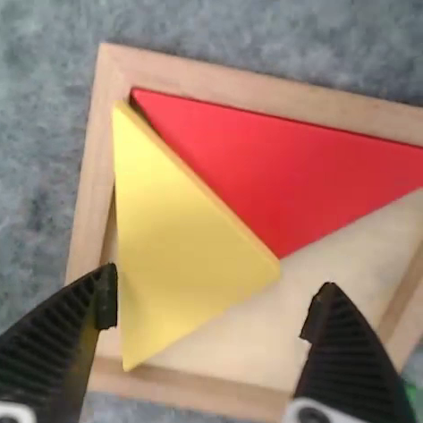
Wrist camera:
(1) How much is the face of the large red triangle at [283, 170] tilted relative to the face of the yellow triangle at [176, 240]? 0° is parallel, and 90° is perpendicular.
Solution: 3 degrees.
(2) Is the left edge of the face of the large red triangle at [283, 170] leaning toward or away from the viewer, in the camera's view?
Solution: Toward.
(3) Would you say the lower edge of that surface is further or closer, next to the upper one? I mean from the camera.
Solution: Further.
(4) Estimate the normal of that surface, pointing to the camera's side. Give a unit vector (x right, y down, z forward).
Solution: [0.13, 0.39, -0.91]
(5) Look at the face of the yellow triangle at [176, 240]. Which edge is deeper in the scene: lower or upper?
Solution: Lower.
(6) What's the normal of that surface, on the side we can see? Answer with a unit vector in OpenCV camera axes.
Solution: [0.08, 0.38, -0.92]
